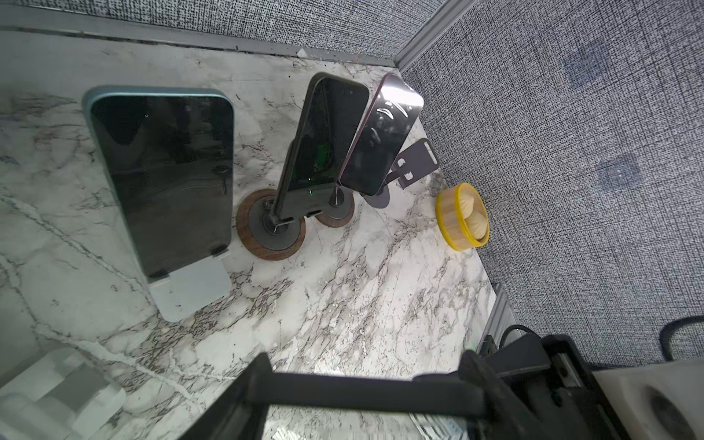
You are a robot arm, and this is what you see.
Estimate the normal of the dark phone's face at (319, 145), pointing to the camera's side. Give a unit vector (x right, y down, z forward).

x=0.65, y=0.65, z=-0.40

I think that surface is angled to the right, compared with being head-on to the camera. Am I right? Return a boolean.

true

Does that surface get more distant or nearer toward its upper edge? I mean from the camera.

nearer

